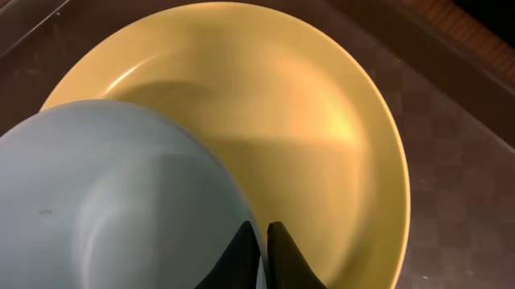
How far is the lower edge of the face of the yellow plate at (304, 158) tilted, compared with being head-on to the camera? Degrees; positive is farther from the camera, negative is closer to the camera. -6
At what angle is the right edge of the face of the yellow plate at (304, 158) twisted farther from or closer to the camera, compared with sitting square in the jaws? closer to the camera by 11°
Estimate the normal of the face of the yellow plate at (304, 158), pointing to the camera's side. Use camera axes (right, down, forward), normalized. (-0.19, -0.16, -0.97)
